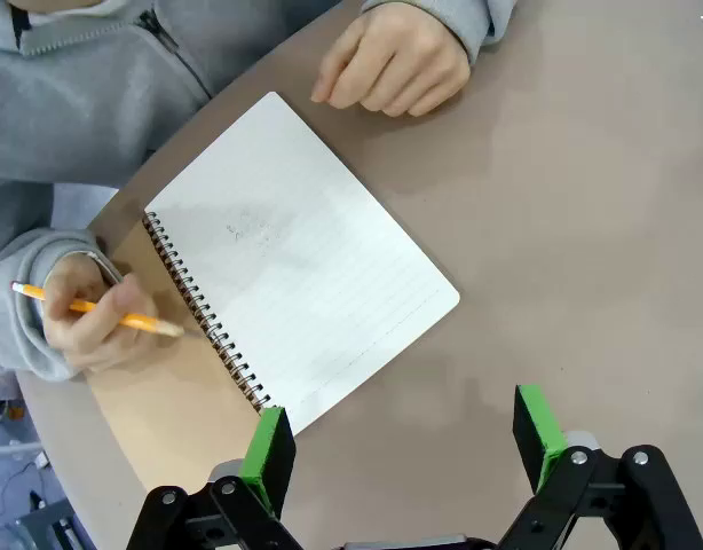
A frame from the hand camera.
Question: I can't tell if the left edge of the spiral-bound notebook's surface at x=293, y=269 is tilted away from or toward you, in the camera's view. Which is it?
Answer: away

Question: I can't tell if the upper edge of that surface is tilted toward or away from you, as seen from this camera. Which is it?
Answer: away

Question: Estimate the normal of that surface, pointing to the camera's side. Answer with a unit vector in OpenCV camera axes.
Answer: (-0.23, -0.15, -0.96)

